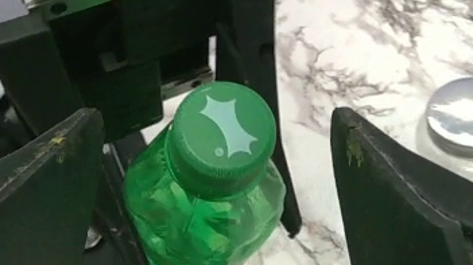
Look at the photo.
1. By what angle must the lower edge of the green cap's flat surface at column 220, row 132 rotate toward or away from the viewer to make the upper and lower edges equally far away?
turn it 22 deg away from the viewer
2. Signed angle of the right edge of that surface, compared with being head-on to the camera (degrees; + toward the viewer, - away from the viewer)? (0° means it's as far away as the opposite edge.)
-5
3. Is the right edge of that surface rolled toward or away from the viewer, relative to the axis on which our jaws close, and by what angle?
7 deg away
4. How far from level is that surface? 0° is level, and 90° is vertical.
32 deg
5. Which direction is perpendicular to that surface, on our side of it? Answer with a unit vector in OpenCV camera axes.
[0.11, -0.38, -0.92]
